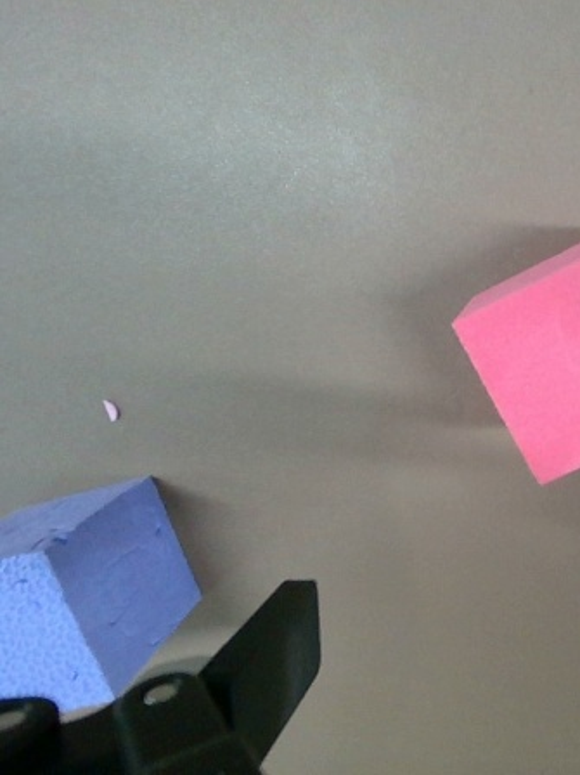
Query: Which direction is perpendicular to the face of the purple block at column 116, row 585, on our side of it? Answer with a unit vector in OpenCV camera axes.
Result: (0.87, -0.25, -0.42)
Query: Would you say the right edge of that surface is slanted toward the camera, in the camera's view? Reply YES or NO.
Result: NO
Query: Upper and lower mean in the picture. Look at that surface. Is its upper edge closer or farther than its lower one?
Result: Farther.
